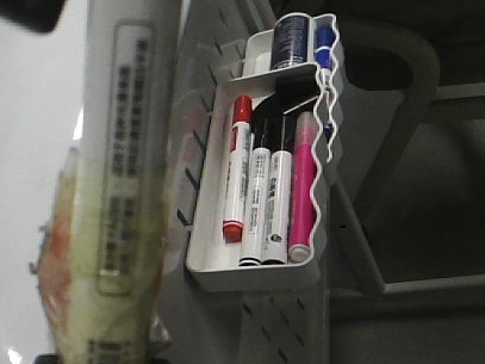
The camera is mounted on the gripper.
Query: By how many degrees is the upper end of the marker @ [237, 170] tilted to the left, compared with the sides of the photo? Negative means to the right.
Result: -4
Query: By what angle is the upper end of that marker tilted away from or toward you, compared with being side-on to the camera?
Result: Away from me by 45°
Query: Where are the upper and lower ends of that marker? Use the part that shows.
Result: [243, 95] and [232, 243]
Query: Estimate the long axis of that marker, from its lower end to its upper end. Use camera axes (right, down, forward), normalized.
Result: [0.04, -0.73, 0.68]
